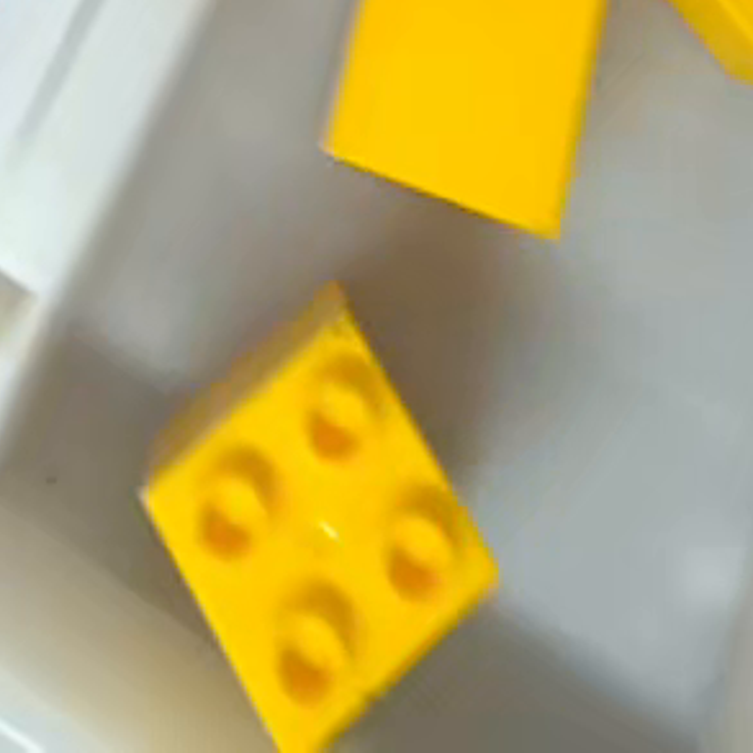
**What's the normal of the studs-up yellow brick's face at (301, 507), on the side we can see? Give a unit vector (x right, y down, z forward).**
[0.06, 0.13, -0.99]

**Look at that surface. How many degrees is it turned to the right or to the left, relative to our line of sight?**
1 degree right.

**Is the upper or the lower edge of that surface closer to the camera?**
Upper.

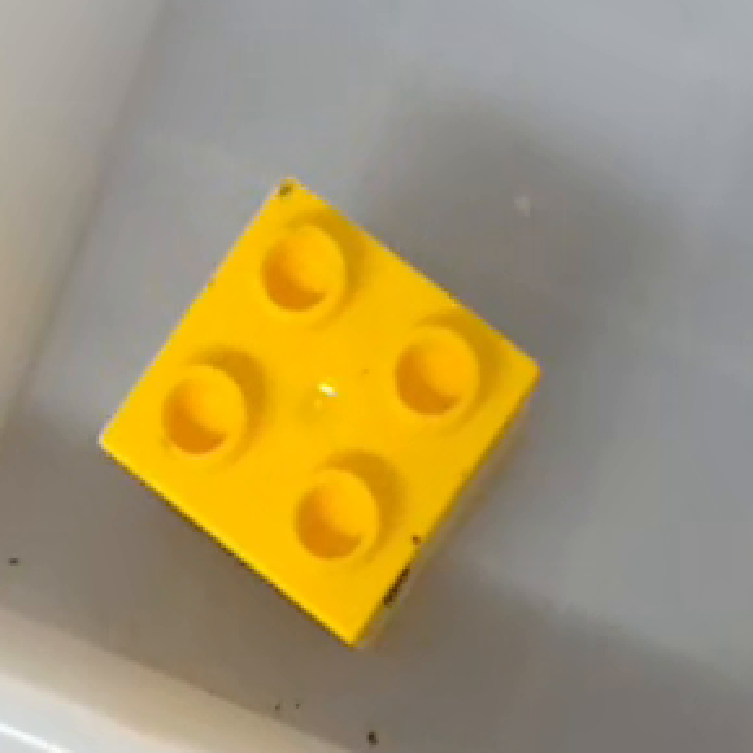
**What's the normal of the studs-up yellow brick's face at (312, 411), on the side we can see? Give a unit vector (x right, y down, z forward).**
[-0.01, -0.16, -0.99]

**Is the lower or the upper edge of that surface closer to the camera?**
Lower.

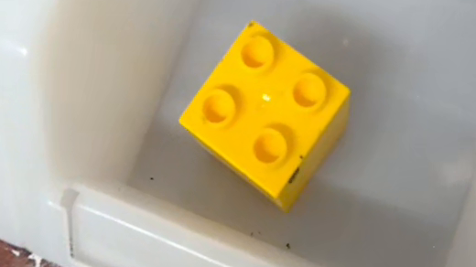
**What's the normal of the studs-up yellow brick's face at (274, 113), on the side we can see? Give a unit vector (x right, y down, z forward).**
[-0.09, -0.22, -0.97]

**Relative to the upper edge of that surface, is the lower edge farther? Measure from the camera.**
Nope.

